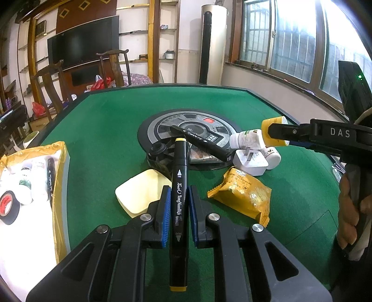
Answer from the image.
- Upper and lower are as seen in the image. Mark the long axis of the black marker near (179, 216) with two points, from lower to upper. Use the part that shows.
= (178, 291) and (180, 138)
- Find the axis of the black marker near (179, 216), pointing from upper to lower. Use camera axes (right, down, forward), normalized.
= x=0.01, y=0.79, z=-0.61
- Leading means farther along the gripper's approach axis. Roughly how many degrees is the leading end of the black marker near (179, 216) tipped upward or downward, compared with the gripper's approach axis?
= up by 38 deg
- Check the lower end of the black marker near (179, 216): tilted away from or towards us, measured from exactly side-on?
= towards
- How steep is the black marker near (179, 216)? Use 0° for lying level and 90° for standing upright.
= 13 deg
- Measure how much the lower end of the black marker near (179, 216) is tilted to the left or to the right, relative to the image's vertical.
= left by 1 deg
